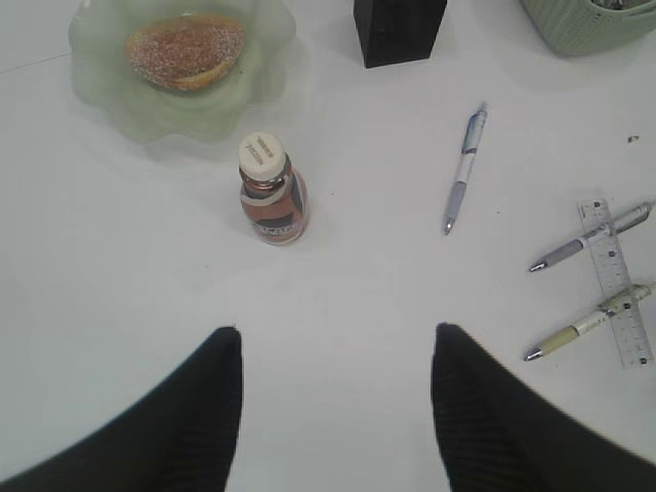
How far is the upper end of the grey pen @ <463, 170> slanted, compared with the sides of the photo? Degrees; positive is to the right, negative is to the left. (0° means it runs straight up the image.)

15

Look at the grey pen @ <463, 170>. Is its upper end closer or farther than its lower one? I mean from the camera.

Farther.

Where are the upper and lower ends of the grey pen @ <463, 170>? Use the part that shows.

<482, 102> and <446, 234>

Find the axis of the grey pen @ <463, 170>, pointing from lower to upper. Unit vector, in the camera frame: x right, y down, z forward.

(0.30, -0.93, 0.22)

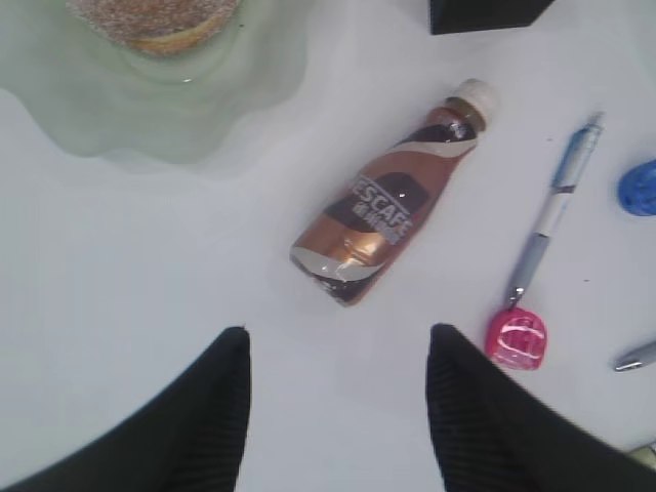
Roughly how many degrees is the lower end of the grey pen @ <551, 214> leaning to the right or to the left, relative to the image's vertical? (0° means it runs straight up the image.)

Left by 24 degrees.

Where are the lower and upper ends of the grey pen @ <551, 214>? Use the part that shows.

<509, 308> and <597, 111>

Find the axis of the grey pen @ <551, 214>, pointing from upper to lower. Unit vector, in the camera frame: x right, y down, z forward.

(-0.41, 0.91, 0.03)

